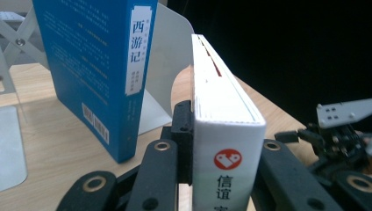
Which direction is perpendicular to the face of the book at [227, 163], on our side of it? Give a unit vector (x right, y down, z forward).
[-0.04, 0.42, -0.91]
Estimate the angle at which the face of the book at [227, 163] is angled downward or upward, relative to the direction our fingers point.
7 degrees down.
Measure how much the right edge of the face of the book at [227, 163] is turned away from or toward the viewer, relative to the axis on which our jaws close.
2 degrees toward.
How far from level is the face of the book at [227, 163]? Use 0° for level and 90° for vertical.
76 degrees.
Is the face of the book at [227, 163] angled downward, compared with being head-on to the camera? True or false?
True.
